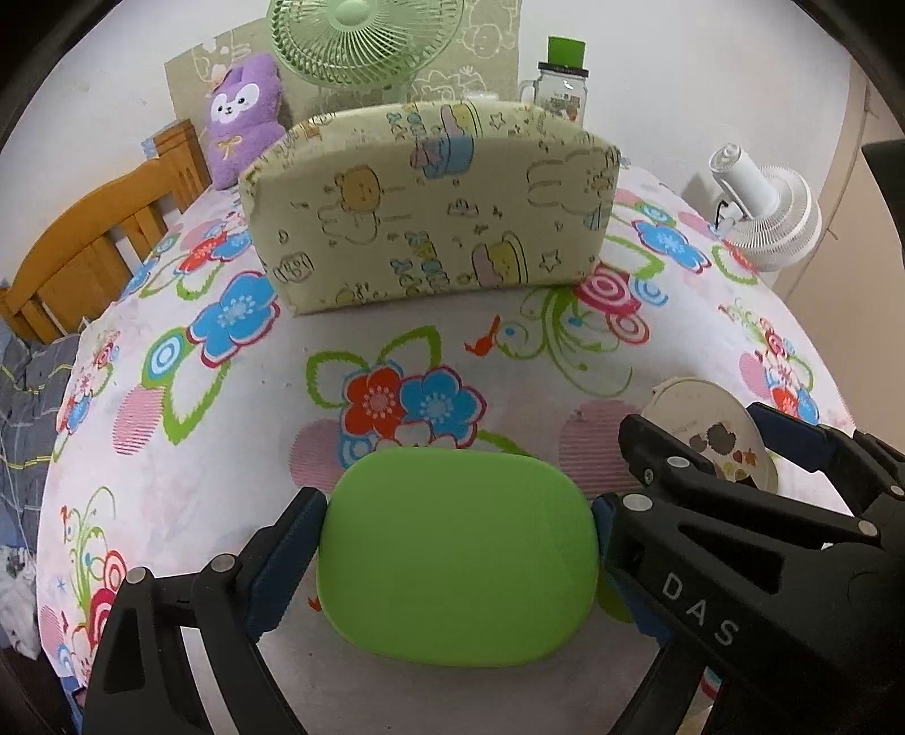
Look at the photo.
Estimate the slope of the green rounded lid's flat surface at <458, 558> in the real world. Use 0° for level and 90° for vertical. 5°
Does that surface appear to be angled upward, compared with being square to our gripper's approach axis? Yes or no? Yes
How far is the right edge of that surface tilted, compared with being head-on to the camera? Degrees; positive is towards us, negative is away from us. -1
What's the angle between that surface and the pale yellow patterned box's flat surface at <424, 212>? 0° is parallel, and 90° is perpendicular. 87°
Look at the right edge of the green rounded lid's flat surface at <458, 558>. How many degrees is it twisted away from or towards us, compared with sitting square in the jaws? 0°
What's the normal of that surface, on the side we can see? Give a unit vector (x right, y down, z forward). [0.00, -0.55, -0.84]
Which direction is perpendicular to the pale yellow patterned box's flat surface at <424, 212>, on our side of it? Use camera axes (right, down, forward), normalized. [0.15, 0.80, -0.59]
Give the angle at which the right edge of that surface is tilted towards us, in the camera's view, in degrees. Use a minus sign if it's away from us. -6
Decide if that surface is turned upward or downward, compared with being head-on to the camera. Down
